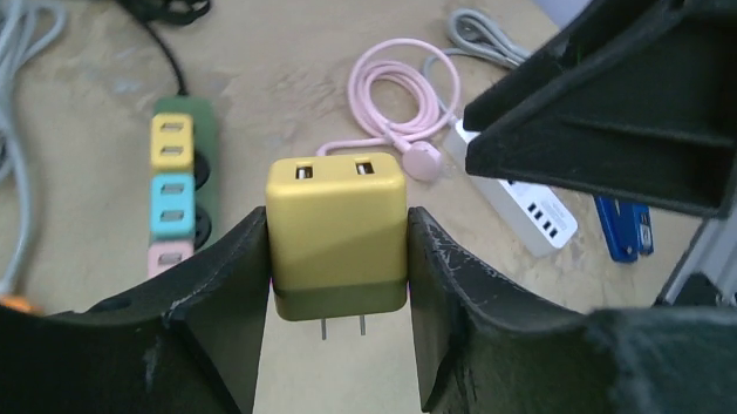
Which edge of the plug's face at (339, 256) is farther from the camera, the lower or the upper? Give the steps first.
Normal (right, down, forward): [0.11, 0.40, -0.91]
Result: the lower edge
